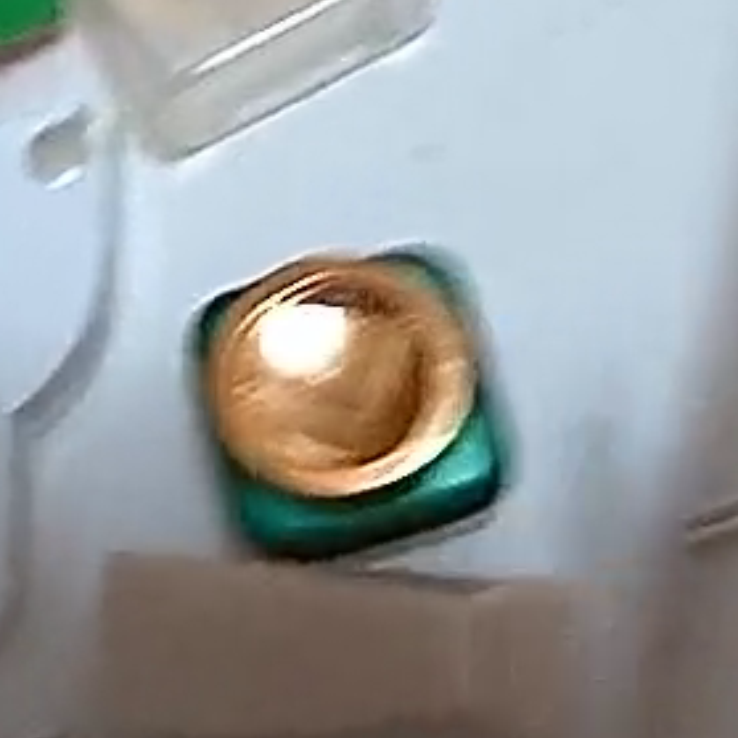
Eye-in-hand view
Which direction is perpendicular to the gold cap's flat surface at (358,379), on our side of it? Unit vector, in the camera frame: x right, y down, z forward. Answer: (0.00, -0.16, -0.99)
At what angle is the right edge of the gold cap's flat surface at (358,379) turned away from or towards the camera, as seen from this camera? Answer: 0°.
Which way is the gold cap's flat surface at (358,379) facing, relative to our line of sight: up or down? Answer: Up.
